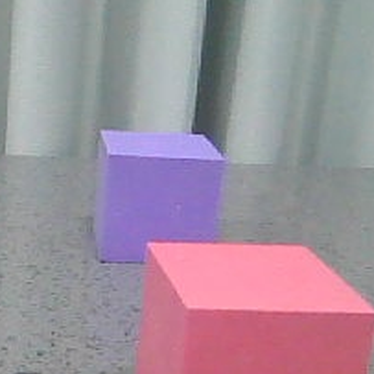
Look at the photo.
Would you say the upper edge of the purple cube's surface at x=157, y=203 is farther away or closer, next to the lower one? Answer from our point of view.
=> closer
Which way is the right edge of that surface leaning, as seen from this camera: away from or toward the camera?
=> away from the camera
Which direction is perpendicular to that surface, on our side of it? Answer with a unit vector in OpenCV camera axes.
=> x=0.17, y=0.28, z=-0.94
